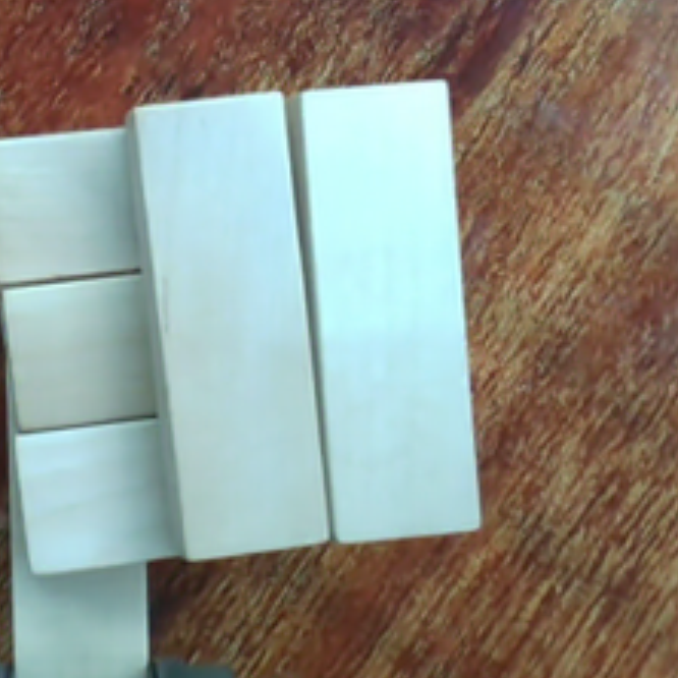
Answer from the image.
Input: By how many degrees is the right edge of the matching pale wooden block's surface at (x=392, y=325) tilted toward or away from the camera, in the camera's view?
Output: Away from the camera by 15°
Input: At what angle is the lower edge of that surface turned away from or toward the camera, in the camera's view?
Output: Away from the camera by 2°
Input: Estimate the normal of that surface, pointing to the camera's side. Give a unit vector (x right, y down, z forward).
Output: x=0.22, y=0.05, z=-0.97
